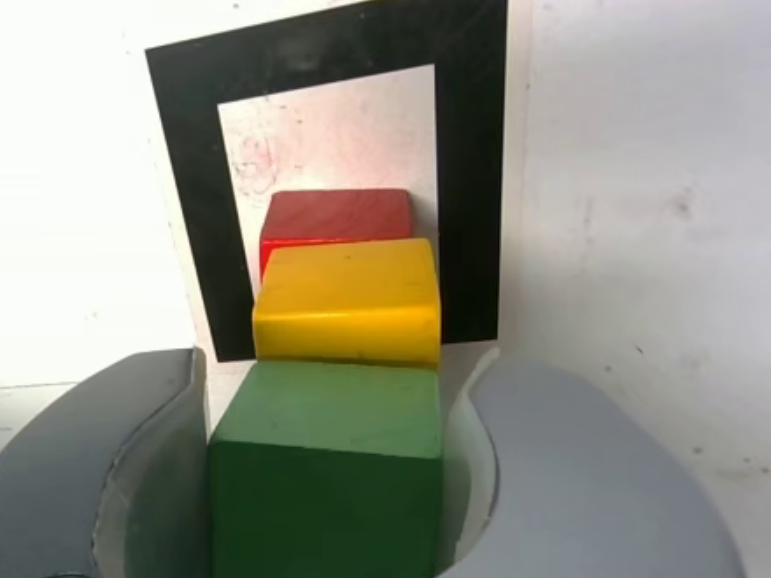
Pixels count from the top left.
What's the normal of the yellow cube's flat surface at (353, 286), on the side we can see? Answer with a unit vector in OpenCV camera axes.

(-0.04, -0.90, -0.43)

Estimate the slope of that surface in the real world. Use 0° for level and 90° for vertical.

90 degrees

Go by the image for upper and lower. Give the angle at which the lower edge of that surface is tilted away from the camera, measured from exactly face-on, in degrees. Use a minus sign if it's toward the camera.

-65

